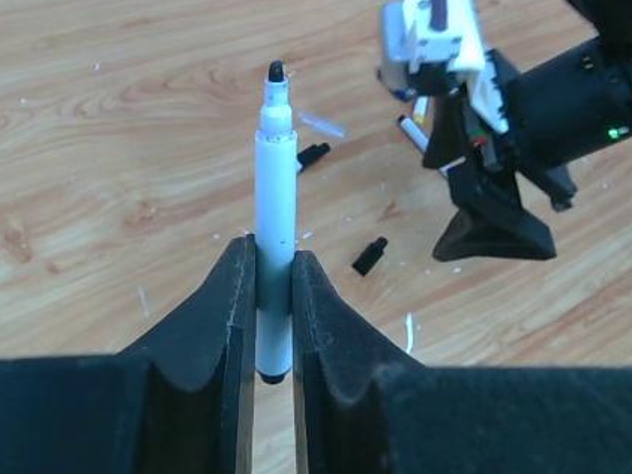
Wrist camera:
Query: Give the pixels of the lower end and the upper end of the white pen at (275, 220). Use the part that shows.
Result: (272, 383) and (278, 62)
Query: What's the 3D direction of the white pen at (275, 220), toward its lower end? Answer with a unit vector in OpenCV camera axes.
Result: [-0.05, 0.87, 0.49]
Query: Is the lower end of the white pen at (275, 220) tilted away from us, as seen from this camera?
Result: Yes.
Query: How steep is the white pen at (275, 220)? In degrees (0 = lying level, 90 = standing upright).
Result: 49 degrees.
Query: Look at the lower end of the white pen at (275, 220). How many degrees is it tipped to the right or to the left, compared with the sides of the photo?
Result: 1 degree left.
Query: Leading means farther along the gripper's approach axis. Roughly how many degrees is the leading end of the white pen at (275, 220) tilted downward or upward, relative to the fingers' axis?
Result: 64 degrees up.
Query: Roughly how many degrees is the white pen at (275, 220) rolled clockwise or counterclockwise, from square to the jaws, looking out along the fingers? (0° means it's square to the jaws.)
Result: 0 degrees.
